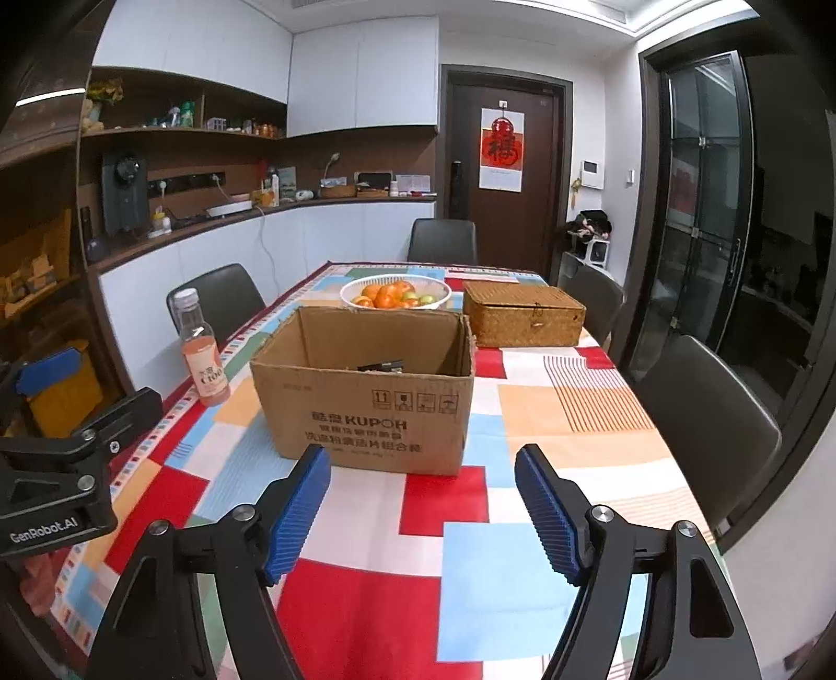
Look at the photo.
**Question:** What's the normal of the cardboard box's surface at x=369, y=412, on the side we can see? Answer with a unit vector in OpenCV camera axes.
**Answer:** x=-0.09, y=0.50, z=-0.86

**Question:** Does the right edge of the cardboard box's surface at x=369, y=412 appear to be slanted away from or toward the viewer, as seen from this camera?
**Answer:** toward the viewer

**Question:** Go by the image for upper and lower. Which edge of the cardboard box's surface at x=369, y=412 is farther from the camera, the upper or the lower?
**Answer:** the lower edge

